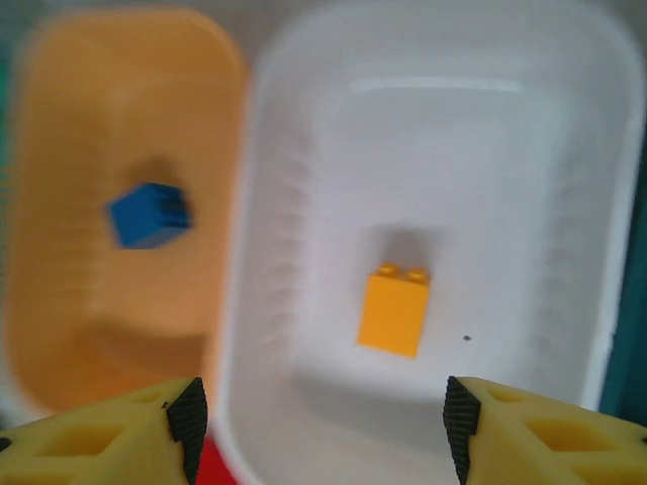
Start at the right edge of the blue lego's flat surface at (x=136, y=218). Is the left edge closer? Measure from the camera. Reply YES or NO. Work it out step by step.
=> Normal (right, down, forward): (-0.32, 0.02, -0.95)
Result: NO
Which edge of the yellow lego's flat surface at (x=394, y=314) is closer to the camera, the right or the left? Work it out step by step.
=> Normal (right, down, forward): (-0.32, 0.02, -0.95)
Result: right
